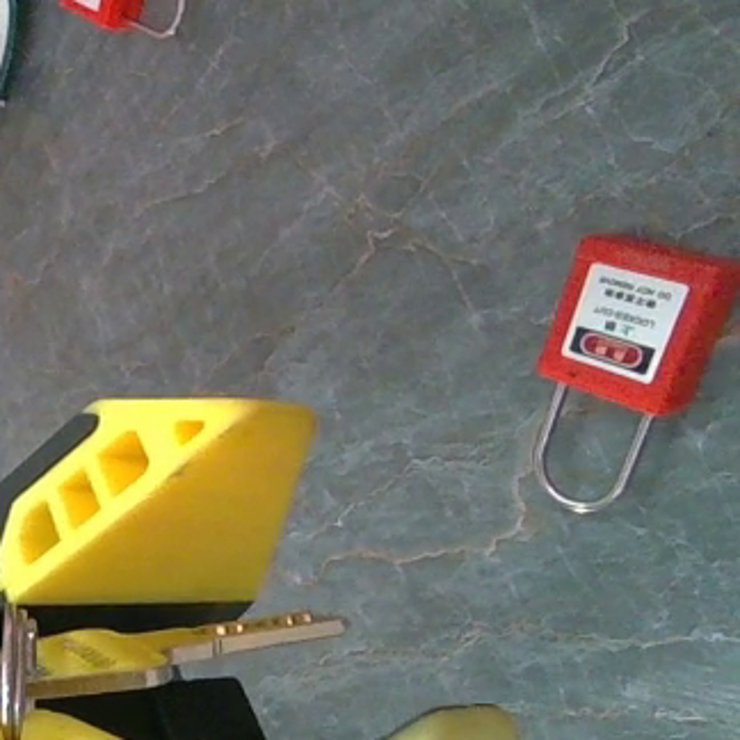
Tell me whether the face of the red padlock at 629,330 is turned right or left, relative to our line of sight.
left
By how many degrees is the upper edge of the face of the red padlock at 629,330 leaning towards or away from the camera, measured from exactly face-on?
5° towards the camera
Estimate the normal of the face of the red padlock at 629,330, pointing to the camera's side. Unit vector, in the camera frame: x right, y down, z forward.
[-0.59, 0.12, -0.80]
